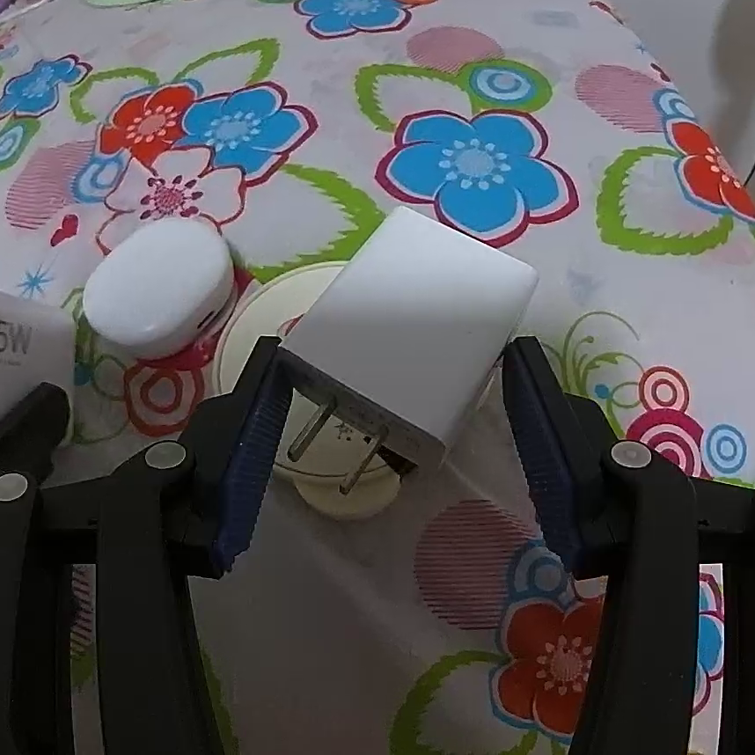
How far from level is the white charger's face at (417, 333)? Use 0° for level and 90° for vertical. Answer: 4°
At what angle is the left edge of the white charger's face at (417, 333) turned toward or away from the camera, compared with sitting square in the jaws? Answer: 1° toward the camera
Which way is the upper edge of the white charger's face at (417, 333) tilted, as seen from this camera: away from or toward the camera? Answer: Away from the camera
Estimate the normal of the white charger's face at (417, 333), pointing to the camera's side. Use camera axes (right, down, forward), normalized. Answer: [-0.02, -0.39, -0.92]
